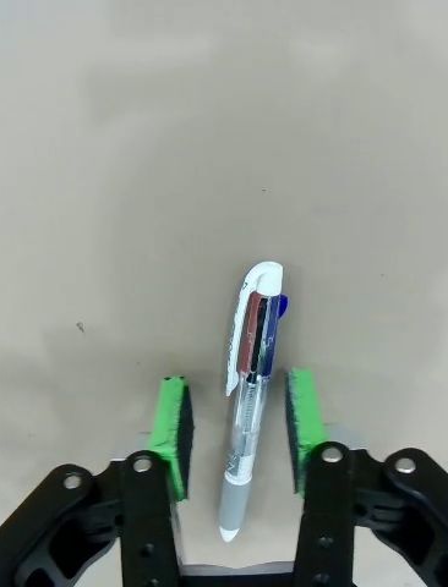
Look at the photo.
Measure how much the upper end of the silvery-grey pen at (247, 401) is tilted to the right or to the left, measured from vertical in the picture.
7 degrees right
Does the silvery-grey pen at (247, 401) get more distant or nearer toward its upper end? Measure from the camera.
nearer
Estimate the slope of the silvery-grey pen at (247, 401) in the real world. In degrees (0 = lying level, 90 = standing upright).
2 degrees
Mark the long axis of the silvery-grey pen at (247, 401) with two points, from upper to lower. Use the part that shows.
(262, 260) and (230, 541)
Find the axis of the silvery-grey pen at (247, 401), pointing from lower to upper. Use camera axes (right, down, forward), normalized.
x=0.06, y=-0.90, z=-0.44
